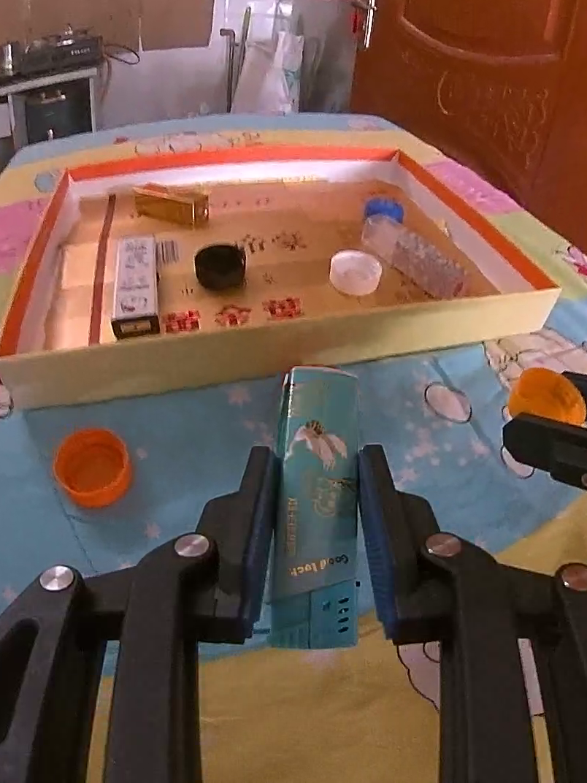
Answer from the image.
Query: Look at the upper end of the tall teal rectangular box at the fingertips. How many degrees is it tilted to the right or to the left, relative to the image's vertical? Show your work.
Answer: Ends: upper (323, 366); lower (312, 649)
Result: to the right by 2°
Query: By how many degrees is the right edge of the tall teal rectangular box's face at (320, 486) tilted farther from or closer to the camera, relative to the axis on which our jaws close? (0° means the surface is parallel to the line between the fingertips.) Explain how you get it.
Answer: Normal (right, down, forward): [0.11, -0.50, -0.86]
Line between the fingertips: [1.00, 0.01, -0.04]
Result: farther from the camera by 8°
